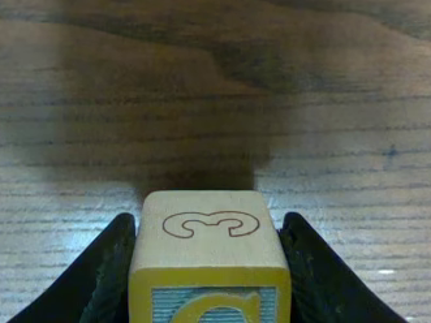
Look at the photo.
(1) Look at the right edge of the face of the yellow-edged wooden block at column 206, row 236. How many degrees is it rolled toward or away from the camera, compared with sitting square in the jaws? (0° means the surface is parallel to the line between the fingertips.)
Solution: 0°
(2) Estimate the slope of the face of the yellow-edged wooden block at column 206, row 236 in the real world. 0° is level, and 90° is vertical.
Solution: 87°
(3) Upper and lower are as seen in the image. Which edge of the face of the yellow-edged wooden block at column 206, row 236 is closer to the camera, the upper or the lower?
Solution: The lower edge
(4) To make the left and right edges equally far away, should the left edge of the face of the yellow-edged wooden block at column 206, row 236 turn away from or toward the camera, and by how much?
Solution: Turn it 1° away from the camera
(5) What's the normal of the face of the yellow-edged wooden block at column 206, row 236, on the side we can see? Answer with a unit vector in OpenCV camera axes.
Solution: (0.02, -0.92, -0.39)
